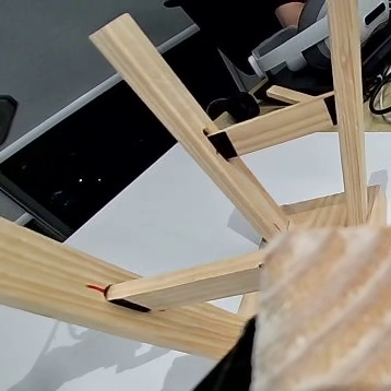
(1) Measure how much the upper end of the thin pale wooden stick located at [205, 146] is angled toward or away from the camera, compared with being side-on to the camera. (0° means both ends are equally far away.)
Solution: Toward by 21 degrees.
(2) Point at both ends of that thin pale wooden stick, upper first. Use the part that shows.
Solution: [104, 25] and [279, 233]
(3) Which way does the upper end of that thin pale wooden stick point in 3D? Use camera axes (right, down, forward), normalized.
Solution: (-0.63, -0.67, -0.40)
